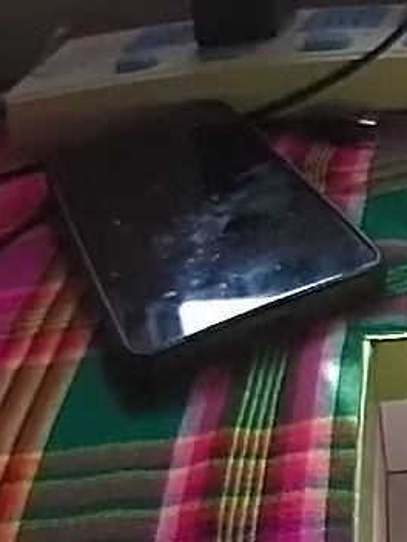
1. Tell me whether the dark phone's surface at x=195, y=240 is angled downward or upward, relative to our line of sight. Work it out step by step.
Normal (right, down, forward): (-0.19, -0.85, -0.49)
Result: up
